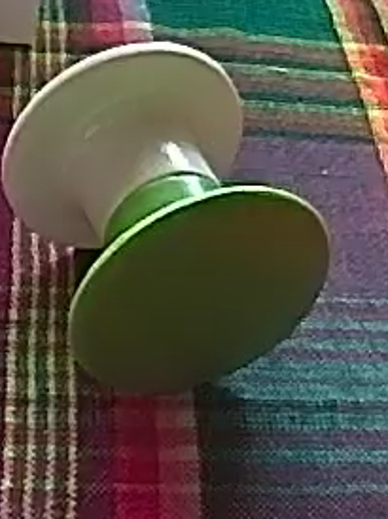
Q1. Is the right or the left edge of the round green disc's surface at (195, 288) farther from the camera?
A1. Right

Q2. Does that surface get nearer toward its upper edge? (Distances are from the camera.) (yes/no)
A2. Yes

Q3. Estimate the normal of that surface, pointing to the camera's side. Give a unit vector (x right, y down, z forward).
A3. (0.33, 0.64, -0.70)

